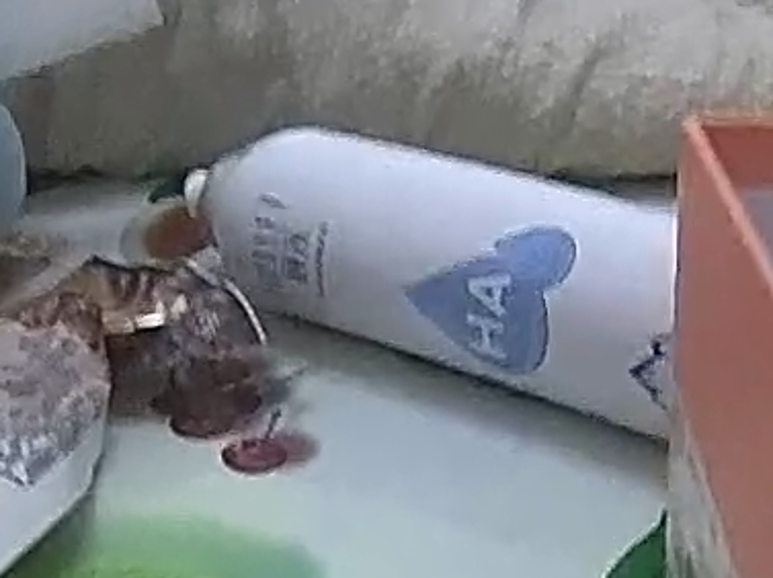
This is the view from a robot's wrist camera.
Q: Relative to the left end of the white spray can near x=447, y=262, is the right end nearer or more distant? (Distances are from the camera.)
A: nearer
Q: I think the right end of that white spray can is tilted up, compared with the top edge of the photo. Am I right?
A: no
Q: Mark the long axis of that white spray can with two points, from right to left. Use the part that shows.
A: x=700, y=339 and x=190, y=195
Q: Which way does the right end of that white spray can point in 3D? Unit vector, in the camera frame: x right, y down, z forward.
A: (0.78, 0.23, -0.58)
